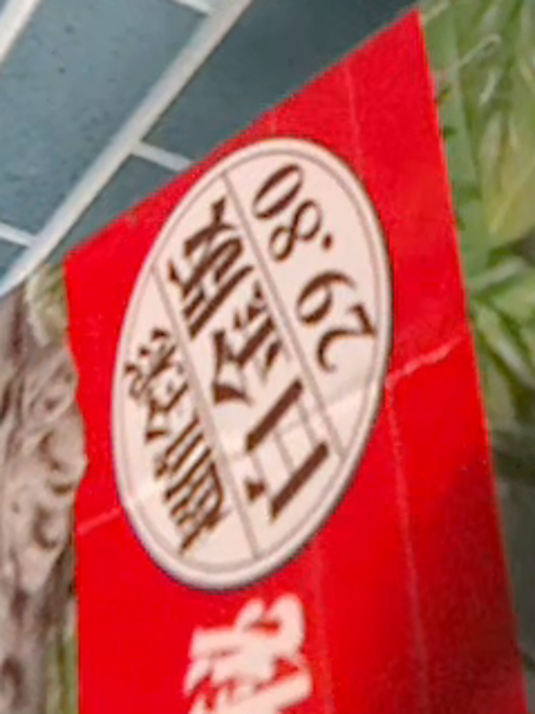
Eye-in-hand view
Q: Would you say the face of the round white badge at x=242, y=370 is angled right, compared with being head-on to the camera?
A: no
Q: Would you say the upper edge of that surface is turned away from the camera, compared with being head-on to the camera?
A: yes
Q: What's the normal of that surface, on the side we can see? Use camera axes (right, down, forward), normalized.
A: x=-0.79, y=-0.22, z=-0.57
